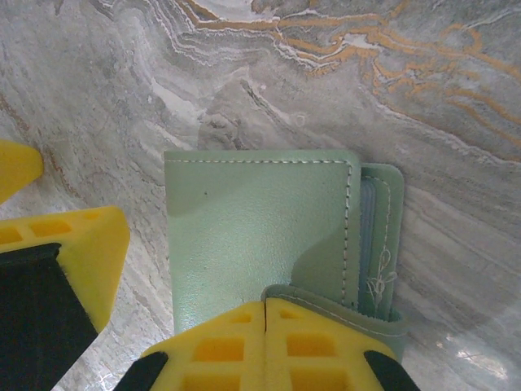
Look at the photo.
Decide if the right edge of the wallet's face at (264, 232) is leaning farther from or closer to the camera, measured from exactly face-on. Closer
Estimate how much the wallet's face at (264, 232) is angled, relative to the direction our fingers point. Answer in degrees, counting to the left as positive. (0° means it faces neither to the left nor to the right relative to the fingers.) 25
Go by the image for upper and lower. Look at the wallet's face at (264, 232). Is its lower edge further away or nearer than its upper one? Further away
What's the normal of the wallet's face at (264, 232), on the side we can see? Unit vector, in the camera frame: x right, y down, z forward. [-0.42, 0.15, -0.89]
